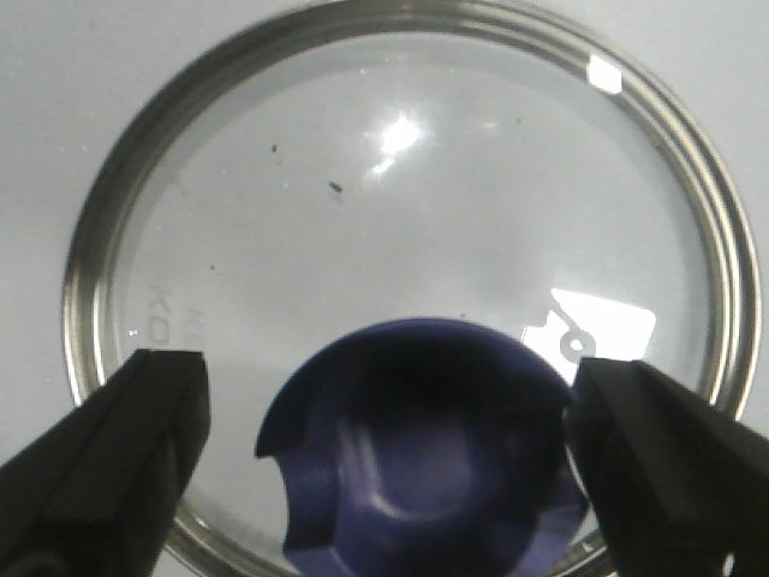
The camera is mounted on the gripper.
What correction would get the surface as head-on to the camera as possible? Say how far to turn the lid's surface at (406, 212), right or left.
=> turn it left by 2°
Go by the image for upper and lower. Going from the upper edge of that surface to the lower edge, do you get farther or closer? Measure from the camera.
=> farther
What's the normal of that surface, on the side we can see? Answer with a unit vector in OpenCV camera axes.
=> [0.00, 0.32, -0.95]
